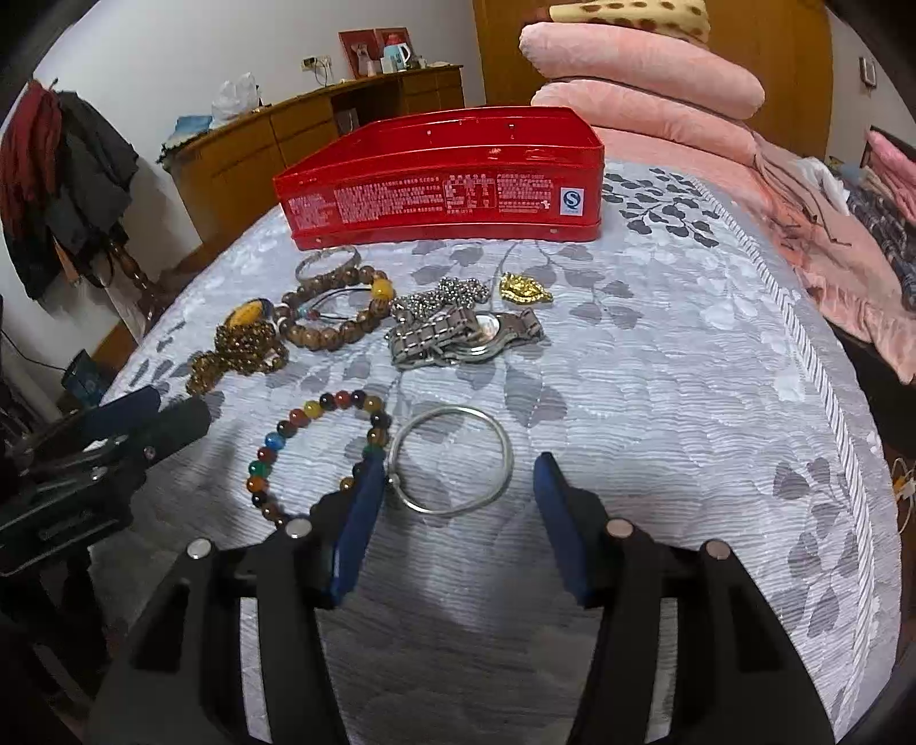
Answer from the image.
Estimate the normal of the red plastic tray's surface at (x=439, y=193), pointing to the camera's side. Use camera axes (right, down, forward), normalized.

[-0.18, 0.76, -0.63]

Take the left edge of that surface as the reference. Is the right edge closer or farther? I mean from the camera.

closer

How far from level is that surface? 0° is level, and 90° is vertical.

89 degrees

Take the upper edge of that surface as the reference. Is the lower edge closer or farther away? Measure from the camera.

farther away

